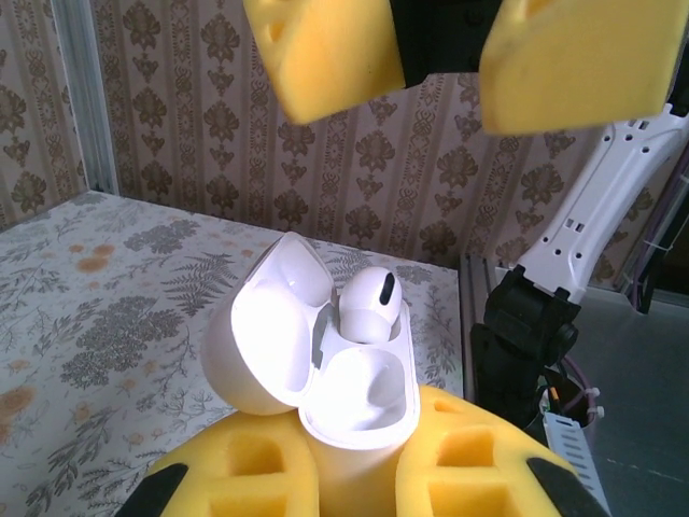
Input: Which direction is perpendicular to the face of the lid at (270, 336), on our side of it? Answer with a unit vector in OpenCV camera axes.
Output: x=0.82, y=-0.51, z=-0.24
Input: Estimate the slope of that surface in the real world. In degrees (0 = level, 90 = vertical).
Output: 48 degrees
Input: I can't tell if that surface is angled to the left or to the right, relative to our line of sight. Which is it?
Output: Right
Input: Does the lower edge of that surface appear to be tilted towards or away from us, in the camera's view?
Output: Towards
